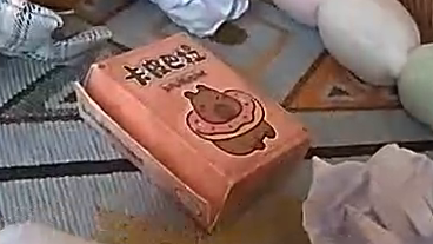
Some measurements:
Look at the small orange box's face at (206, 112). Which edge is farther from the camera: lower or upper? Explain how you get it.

Normal (right, down, forward): x=0.29, y=-0.73, z=-0.62
Result: The upper edge.

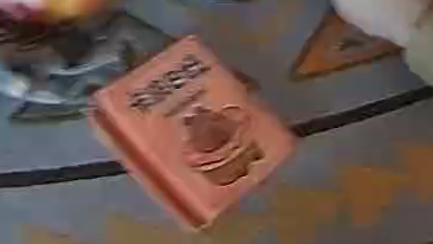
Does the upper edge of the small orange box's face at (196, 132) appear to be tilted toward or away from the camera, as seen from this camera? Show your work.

Normal (right, down, forward): x=0.21, y=-0.34, z=-0.92
Result: Away from the camera.

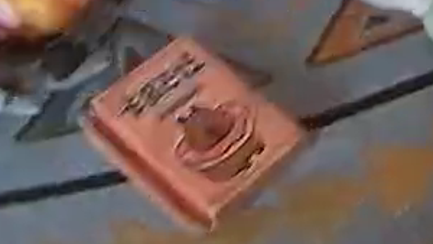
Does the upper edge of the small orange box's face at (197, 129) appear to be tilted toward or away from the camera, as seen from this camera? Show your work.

Normal (right, down, forward): x=-0.02, y=-0.38, z=-0.92
Result: Away from the camera.

